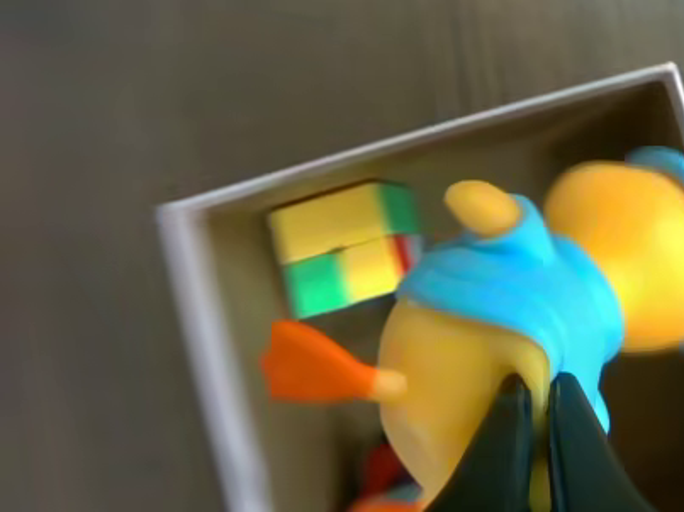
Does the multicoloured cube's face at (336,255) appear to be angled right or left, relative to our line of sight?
Left.
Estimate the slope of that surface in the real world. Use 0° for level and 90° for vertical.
2°.
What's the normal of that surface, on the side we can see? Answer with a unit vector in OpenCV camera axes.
(-0.40, 0.10, -0.91)
